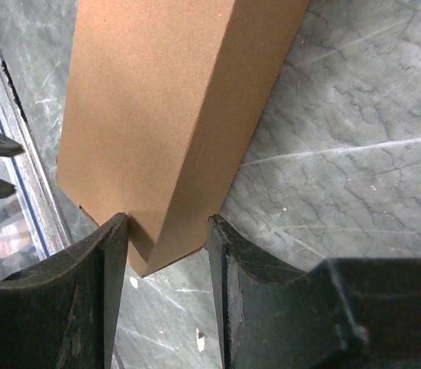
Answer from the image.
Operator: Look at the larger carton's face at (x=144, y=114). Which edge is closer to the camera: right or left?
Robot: The right edge
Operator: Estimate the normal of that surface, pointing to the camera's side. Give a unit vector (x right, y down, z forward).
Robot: [-0.59, 0.18, -0.79]
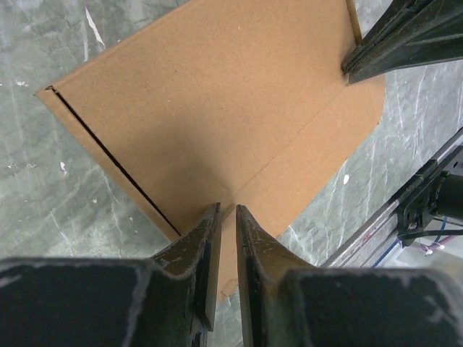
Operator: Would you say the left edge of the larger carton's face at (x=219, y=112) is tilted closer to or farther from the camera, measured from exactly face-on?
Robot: Closer to the camera
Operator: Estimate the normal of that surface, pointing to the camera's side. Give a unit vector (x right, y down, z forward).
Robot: [0.55, 0.17, -0.82]
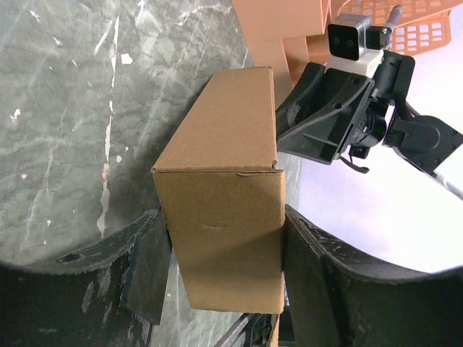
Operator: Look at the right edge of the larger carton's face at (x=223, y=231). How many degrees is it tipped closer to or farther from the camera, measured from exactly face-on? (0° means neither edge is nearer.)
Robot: Closer to the camera by 11°
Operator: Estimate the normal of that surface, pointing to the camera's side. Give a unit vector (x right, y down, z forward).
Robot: [-0.13, 0.46, -0.88]
